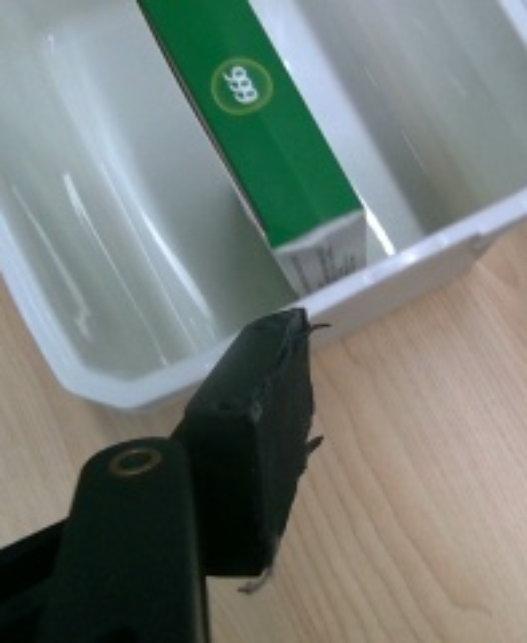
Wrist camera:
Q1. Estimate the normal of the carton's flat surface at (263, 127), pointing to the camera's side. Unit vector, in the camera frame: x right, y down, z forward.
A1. (-0.14, -0.19, -0.97)

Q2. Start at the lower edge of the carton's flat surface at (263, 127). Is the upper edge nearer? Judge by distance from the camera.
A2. No.

